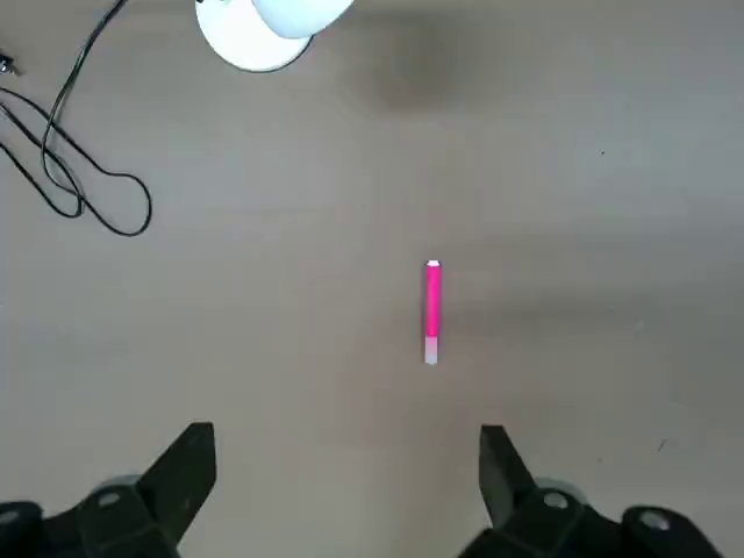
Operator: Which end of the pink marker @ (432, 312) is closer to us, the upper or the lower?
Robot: Upper
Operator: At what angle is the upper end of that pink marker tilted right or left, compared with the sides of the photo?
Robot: 2° right
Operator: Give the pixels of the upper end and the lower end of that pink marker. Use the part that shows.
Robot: (434, 260) and (430, 364)
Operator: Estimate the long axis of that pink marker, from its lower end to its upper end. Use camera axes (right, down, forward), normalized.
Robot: [0.01, -0.99, -0.13]
